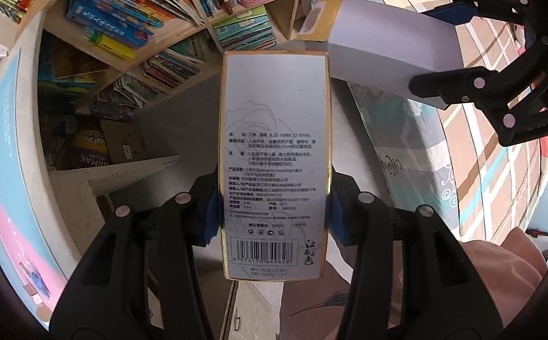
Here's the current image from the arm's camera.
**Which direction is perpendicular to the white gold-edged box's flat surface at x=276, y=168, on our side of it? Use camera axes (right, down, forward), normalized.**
[-0.01, 0.14, -0.99]

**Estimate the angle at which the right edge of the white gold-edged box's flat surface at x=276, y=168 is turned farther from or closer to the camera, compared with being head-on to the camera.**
0°

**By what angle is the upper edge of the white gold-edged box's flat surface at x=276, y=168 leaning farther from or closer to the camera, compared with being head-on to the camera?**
8° closer to the camera

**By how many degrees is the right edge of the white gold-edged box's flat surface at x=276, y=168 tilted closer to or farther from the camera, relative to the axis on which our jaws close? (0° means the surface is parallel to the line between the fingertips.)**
1° closer to the camera

